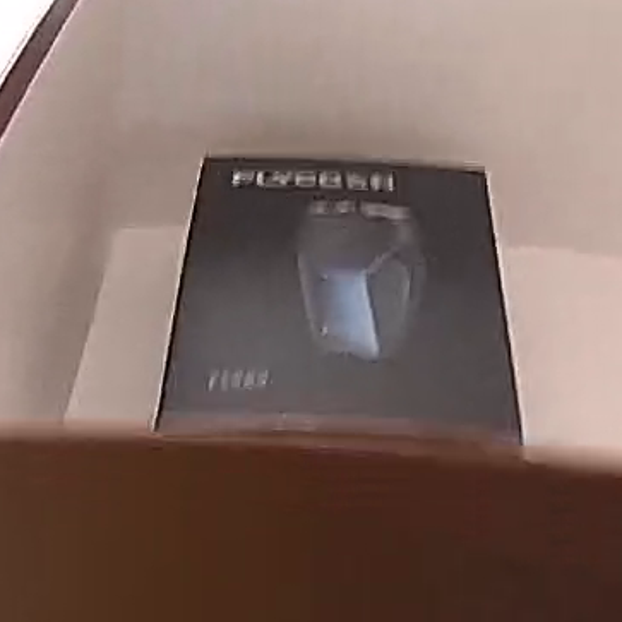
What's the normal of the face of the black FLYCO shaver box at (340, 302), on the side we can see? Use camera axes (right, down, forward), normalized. x=0.07, y=-0.81, z=-0.58
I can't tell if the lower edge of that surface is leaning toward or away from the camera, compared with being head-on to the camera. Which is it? Toward.
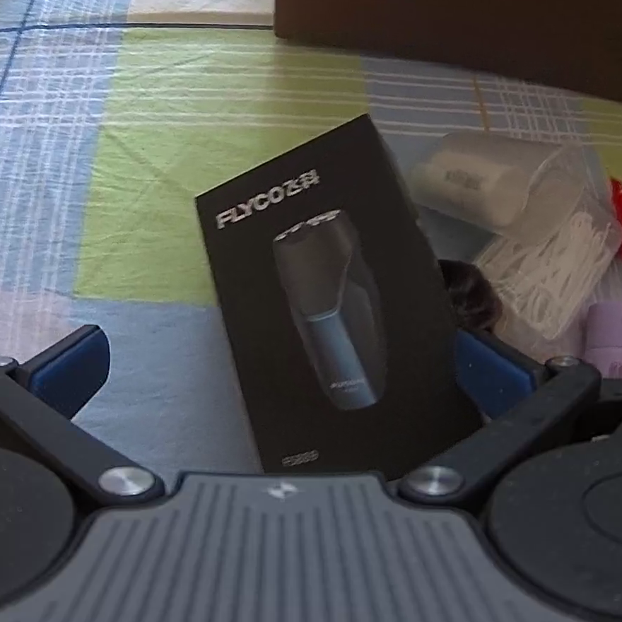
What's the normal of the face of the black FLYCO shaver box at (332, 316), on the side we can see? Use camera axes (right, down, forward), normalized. x=-0.37, y=-0.11, z=-0.92
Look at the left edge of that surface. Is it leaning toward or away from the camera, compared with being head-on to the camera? Away.
